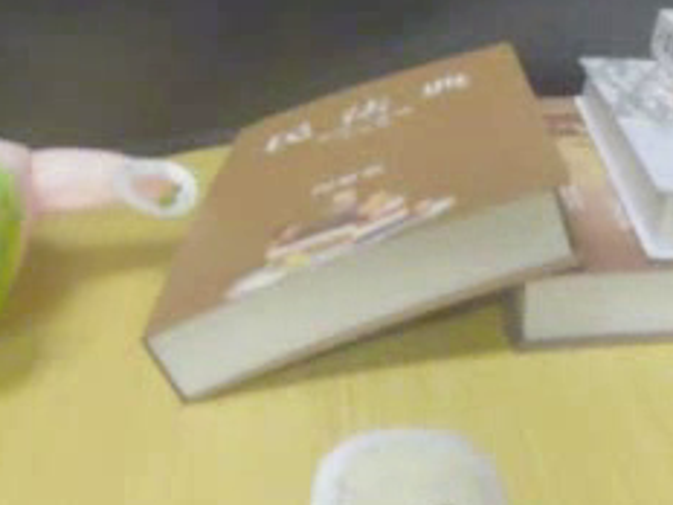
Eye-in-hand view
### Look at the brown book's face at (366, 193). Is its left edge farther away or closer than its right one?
Farther away

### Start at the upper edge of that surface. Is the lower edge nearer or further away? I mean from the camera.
Nearer

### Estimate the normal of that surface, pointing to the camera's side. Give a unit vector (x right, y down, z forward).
x=-0.38, y=-0.82, z=-0.42

